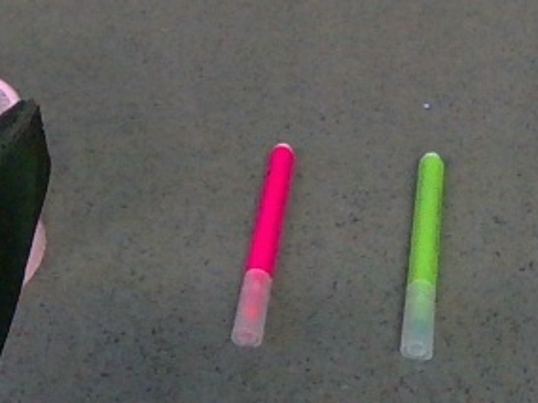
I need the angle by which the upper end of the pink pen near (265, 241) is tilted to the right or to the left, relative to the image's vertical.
To the right by 11 degrees
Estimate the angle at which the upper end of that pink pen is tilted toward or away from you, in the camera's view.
Away from me by 37 degrees
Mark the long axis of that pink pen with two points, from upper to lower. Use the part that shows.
(284, 144) and (245, 346)
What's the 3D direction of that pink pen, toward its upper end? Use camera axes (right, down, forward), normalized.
x=0.15, y=-0.76, z=0.63
